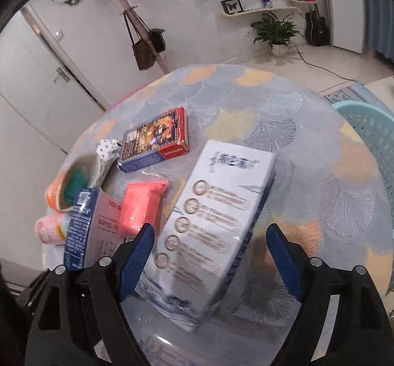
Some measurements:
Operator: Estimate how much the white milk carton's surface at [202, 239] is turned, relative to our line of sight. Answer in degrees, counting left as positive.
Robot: 20
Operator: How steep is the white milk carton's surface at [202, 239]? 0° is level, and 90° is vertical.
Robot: 3 deg
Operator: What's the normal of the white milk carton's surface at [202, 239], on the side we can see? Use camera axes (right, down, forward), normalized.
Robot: (-0.37, -0.43, -0.83)
